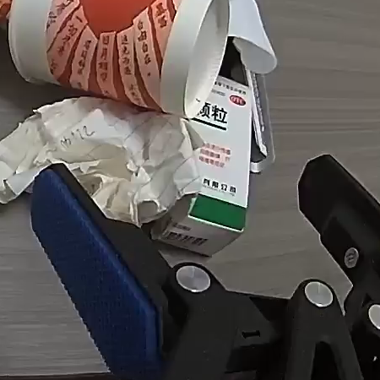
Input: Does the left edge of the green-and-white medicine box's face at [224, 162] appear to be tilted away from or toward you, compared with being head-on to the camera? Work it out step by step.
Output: Normal (right, down, forward): (0.44, -0.40, -0.80)
Result: toward
